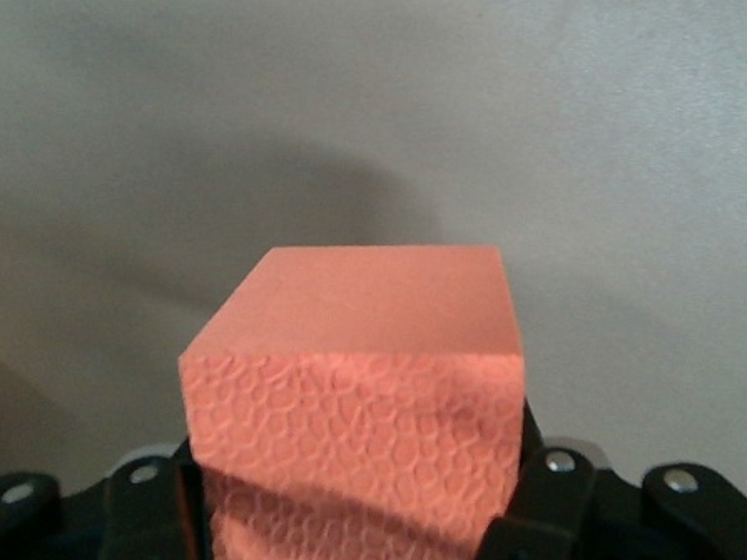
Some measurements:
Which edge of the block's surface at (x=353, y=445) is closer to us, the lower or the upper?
Upper.

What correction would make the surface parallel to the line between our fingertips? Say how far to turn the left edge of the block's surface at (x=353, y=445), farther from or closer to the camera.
Turn it closer to the camera by 3°.

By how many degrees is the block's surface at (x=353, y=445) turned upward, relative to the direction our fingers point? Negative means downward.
-5

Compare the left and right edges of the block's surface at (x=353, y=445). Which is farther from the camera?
Left.

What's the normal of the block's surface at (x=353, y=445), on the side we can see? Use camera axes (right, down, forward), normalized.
(-0.10, 0.37, -0.92)

